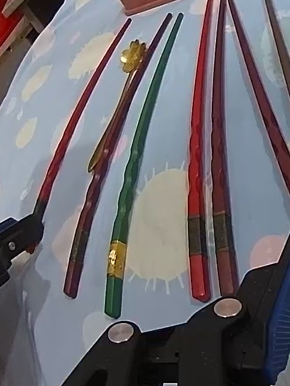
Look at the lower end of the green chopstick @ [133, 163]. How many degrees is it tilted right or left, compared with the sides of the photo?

left by 13°

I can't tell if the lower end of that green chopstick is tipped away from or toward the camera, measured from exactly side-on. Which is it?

toward

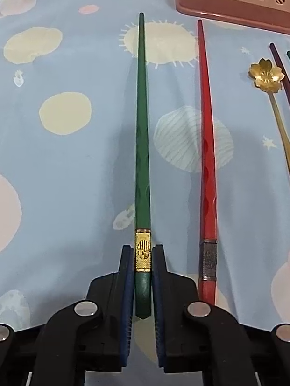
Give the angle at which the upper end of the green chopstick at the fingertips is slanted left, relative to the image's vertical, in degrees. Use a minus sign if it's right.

0

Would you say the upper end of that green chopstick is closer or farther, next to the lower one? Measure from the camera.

farther

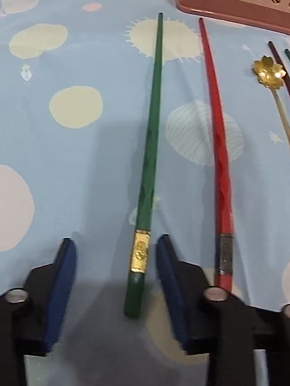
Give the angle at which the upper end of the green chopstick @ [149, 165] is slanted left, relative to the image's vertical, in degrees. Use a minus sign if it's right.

-6

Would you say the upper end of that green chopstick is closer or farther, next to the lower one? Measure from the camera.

farther

